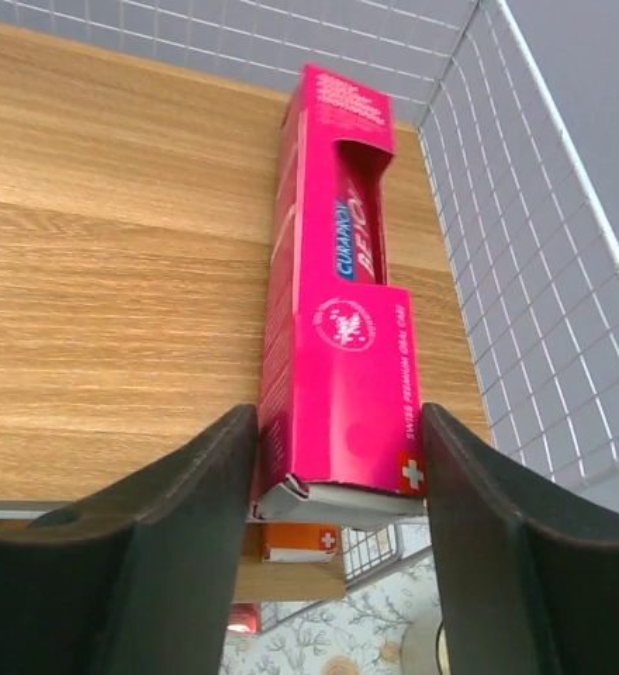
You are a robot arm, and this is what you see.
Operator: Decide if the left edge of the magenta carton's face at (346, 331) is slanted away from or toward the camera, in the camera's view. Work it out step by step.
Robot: Normal (right, down, forward): [0.28, -0.53, -0.80]
Result: Toward
